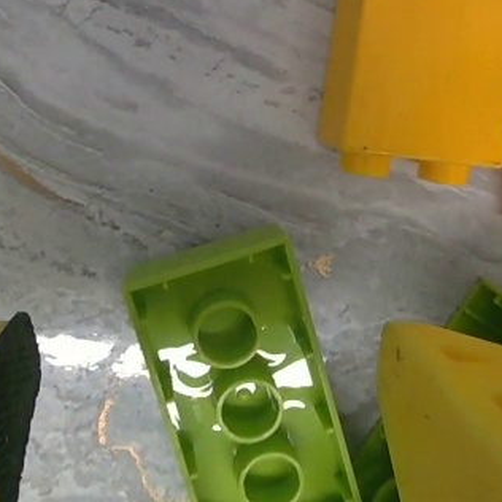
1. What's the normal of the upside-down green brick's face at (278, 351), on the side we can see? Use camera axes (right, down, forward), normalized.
(0.14, 0.35, -0.93)
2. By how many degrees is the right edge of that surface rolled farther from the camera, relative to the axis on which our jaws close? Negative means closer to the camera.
4
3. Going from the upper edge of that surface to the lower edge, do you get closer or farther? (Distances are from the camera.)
Farther
